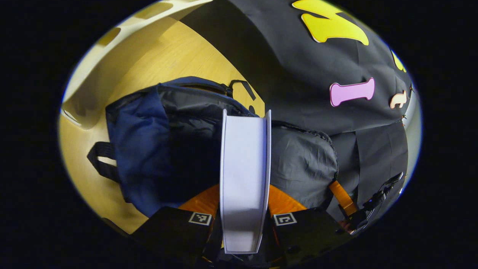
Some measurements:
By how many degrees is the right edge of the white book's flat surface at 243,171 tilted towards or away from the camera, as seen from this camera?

3° away from the camera.

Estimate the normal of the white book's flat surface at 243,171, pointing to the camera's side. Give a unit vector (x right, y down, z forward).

[0.01, -0.14, -0.99]

